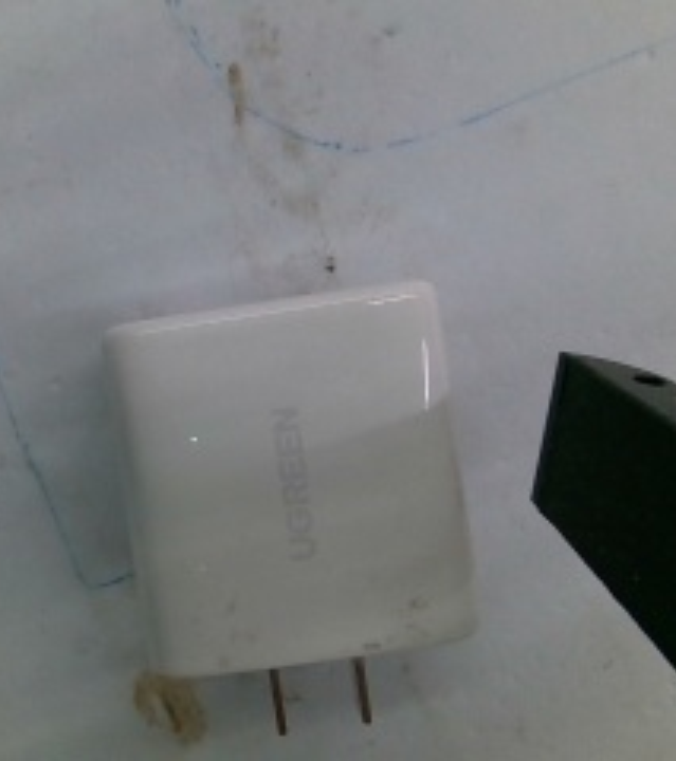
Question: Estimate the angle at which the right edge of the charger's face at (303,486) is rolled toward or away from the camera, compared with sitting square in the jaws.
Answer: Toward the camera by 2°

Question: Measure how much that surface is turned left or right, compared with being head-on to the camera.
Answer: Right by 7°

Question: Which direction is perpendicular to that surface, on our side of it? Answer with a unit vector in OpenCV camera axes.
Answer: (0.17, 0.01, -0.99)

